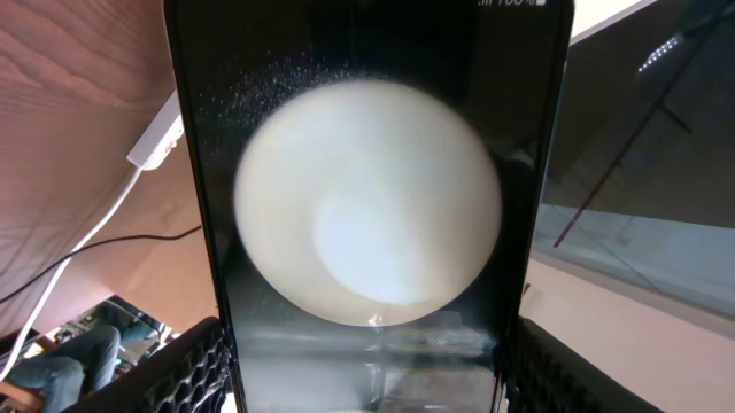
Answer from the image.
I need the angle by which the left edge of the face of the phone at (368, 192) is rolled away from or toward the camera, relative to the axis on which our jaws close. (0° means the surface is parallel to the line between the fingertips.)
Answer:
0 degrees.
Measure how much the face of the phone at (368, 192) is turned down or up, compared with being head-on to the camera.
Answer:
Down by 17 degrees.
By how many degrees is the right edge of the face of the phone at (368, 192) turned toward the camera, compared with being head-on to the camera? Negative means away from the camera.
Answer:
0
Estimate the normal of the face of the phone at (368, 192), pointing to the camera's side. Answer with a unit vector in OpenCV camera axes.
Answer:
[0.00, 0.33, -0.94]
